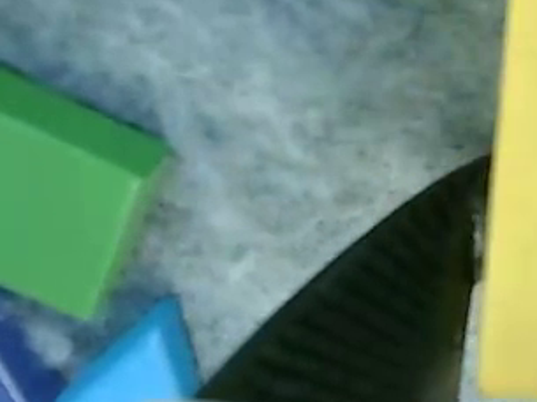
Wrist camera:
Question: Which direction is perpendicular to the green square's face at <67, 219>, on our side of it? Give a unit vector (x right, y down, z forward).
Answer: x=-0.39, y=0.62, z=-0.68

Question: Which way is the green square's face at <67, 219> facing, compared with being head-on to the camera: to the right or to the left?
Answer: to the left

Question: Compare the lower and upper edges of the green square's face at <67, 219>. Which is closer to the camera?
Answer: the upper edge

